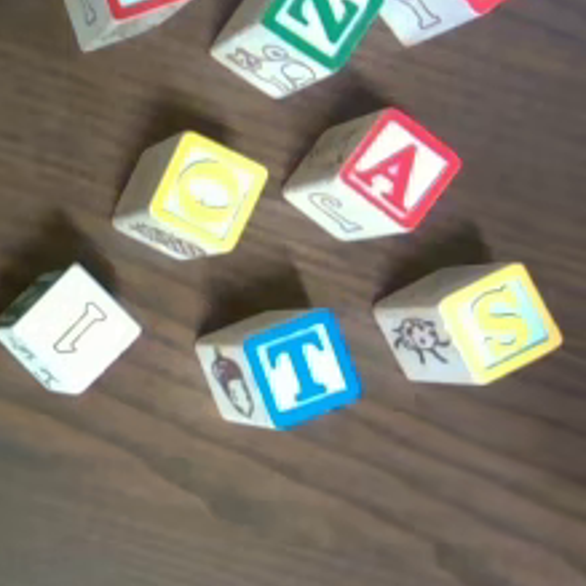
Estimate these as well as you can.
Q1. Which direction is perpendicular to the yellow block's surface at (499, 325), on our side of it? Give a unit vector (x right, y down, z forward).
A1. x=0.54, y=-0.03, z=-0.84

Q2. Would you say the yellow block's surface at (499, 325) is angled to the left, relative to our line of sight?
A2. Nope

